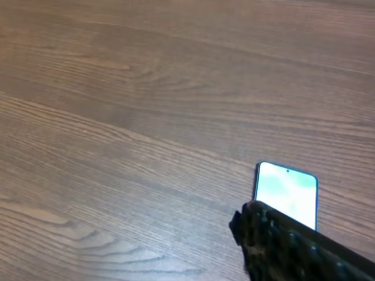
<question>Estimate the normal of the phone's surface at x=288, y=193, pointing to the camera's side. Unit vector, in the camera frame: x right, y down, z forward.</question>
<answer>[0.22, -0.37, -0.90]</answer>
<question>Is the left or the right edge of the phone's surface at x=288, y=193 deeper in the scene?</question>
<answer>right</answer>
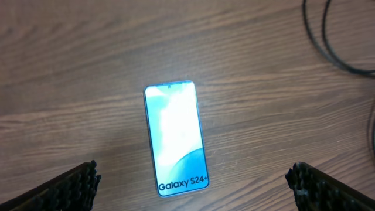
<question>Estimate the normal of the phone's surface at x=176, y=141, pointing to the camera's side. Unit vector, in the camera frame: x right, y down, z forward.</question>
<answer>[0.17, -0.16, -0.97]</answer>
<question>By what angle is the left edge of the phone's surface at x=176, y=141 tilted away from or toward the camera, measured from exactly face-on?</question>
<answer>7 degrees toward</answer>
